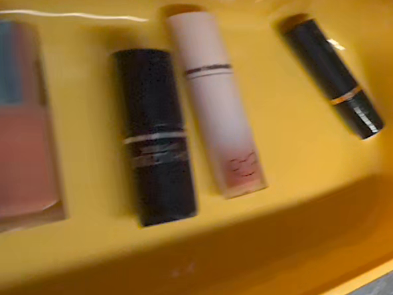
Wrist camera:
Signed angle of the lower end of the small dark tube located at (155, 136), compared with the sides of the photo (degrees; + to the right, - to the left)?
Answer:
8
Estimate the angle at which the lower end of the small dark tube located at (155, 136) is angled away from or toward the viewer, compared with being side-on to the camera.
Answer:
7° toward
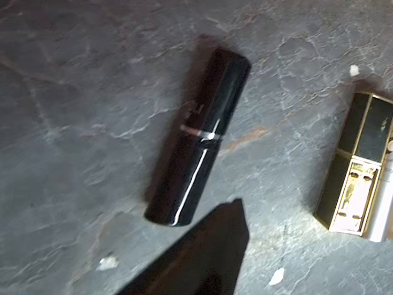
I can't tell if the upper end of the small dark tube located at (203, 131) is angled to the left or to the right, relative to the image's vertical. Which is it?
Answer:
Right
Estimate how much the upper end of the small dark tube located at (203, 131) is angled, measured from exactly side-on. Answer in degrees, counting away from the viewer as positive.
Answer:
-6
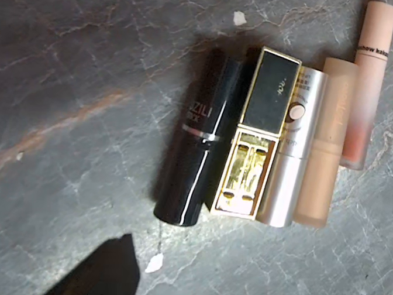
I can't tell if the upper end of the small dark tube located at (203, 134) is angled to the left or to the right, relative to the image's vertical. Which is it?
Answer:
Right
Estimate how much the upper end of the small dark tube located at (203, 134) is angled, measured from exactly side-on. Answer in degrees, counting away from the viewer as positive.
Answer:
-7
